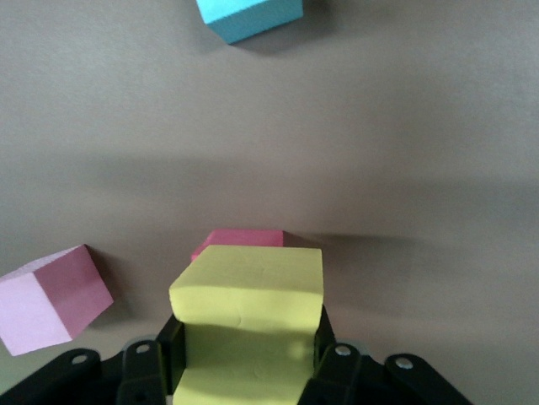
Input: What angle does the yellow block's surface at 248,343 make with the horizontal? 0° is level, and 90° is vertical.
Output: 5 deg
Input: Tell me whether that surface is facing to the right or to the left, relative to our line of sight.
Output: to the left
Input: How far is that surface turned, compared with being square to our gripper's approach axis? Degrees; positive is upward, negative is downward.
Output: -5
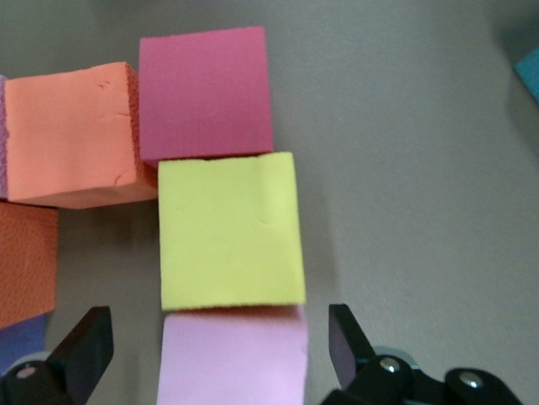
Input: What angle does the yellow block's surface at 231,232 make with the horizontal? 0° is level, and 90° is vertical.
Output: 1 deg
